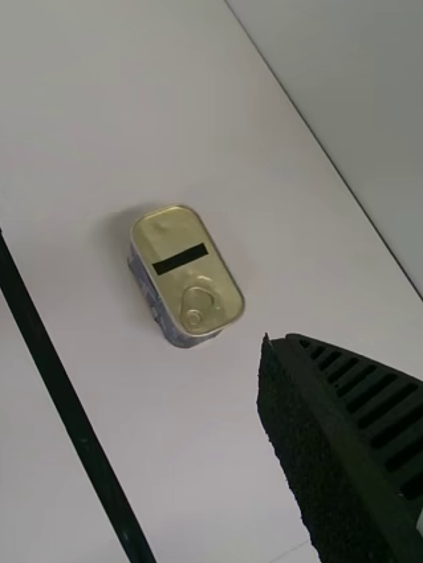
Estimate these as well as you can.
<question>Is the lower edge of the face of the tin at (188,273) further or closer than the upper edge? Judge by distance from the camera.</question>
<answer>closer</answer>
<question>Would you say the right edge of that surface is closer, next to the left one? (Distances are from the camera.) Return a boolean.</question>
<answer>false</answer>
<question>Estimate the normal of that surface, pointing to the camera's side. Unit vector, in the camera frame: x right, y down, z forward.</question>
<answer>[0.23, -0.35, -0.91]</answer>
